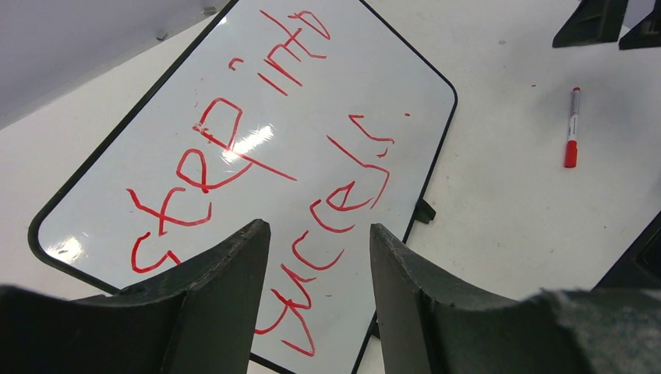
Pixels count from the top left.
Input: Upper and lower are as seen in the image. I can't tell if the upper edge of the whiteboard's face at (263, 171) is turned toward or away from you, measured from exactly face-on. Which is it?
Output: Away
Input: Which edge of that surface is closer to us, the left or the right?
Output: Left
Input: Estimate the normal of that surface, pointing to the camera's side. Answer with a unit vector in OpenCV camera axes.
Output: x=0.46, y=-0.20, z=-0.87
